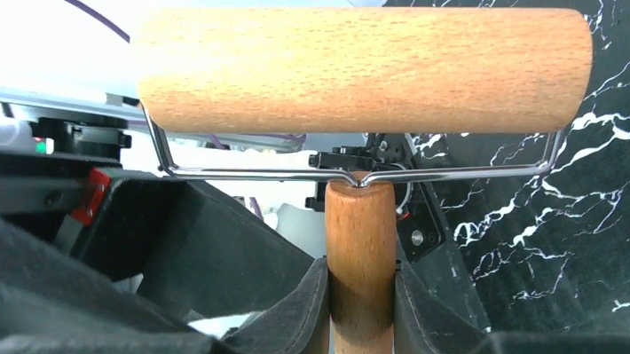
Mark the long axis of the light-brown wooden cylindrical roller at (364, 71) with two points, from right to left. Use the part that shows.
(588, 78) and (134, 67)
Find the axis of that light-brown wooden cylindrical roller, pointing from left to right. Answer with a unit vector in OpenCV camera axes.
[0.99, 0.02, -0.13]
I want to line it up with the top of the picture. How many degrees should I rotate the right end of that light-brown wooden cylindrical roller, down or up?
turn it up by 1°
